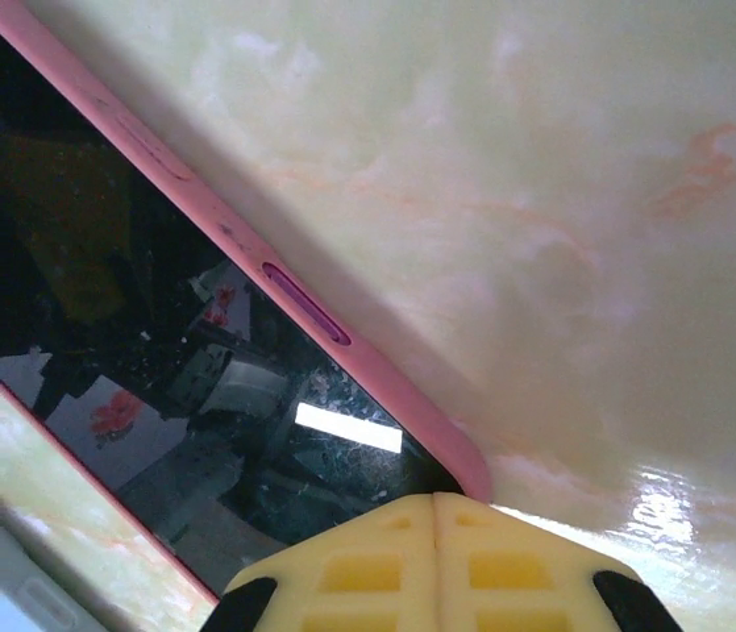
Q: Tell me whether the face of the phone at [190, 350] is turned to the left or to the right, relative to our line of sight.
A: left
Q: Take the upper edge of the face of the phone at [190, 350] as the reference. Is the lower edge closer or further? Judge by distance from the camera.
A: further
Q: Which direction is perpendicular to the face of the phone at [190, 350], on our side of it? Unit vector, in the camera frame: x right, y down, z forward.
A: (-0.39, 0.27, -0.88)
